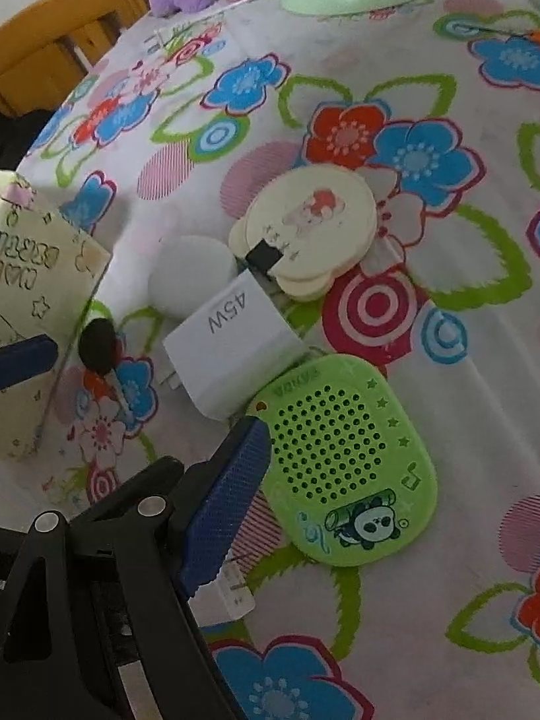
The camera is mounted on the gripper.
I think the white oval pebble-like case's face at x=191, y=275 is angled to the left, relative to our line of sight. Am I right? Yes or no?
Yes.
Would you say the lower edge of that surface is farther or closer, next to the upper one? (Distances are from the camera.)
Closer.
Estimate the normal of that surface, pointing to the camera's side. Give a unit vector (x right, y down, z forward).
[-0.35, -0.20, -0.92]
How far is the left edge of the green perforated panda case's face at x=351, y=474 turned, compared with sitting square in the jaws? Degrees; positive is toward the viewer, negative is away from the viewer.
-4
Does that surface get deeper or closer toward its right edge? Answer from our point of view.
Closer.
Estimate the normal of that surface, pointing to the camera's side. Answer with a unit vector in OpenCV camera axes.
[-0.38, -0.26, -0.89]
